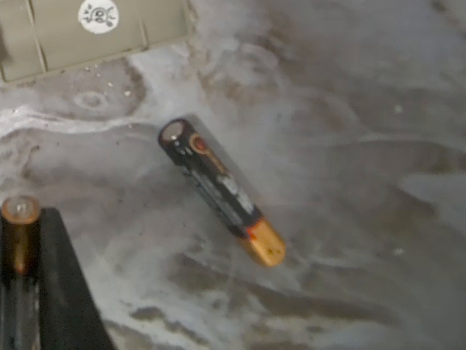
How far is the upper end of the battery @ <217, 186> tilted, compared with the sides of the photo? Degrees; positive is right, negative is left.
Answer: -38
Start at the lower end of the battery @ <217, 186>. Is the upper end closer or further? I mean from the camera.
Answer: Closer.
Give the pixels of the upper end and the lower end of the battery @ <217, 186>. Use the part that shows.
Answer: <168, 122> and <277, 264>
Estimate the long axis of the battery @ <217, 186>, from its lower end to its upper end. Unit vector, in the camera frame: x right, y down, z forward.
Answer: (-0.48, -0.65, -0.59)
